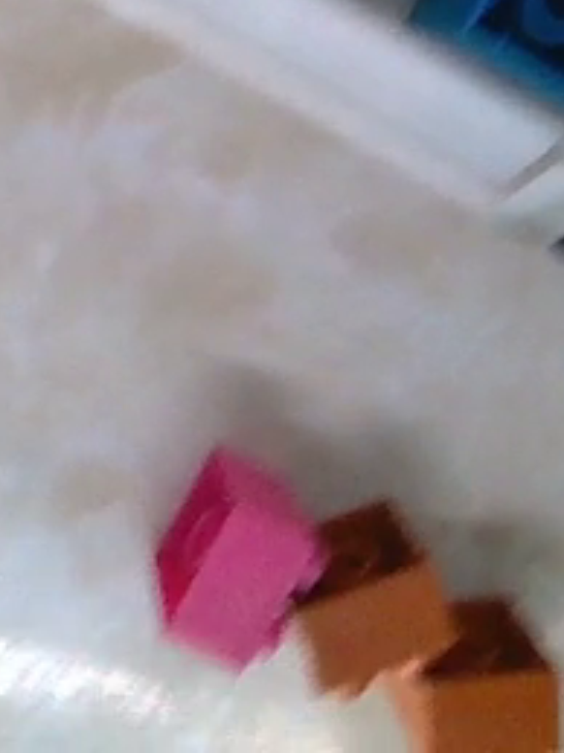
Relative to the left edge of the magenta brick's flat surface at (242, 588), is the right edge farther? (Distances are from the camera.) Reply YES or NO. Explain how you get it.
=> Normal (right, down, forward): (0.20, 0.33, -0.92)
Result: YES
